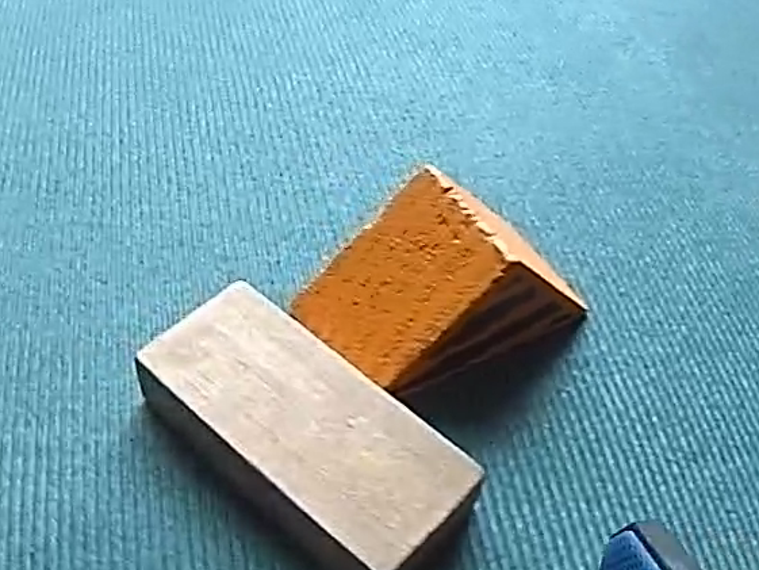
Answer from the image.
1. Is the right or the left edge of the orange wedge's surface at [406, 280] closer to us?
the right edge
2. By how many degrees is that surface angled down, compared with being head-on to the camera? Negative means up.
-19
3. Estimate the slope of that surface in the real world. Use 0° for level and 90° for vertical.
44°
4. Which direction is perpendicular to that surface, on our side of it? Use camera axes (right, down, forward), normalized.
[-0.50, -0.28, -0.82]
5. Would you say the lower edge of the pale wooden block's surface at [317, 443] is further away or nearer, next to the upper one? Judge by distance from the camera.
nearer
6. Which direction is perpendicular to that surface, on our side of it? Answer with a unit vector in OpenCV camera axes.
[0.11, -0.68, -0.73]
